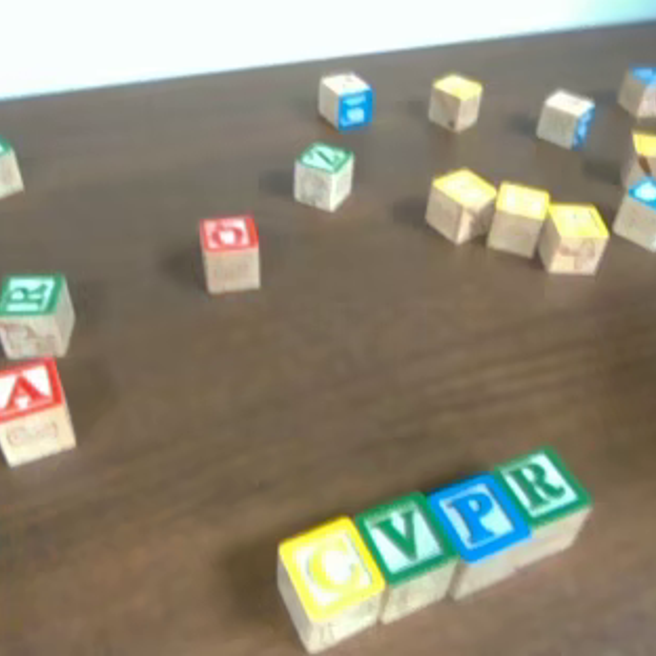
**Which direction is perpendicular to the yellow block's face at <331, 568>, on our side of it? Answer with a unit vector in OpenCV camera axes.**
(0.03, -0.67, -0.74)

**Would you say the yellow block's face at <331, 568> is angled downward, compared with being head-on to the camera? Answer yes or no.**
No

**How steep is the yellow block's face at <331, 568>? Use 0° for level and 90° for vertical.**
3 deg

